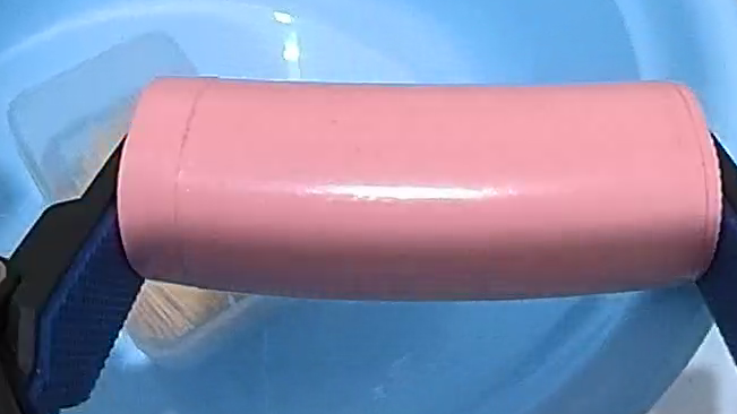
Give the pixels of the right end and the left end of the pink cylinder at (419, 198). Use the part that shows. (719, 181) and (118, 182)
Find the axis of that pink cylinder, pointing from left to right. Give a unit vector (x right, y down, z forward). [1.00, 0.01, -0.04]
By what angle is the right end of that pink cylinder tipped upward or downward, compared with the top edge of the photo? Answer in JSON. {"direction": "none", "degrees": 0}
